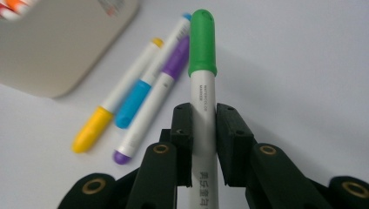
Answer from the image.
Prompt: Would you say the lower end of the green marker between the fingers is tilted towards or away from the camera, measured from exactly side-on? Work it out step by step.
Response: Ends: lower (206, 208); upper (200, 9)
Axis, upper to lower (right, down, forward): (0.00, 0.95, -0.31)
Result: Towards

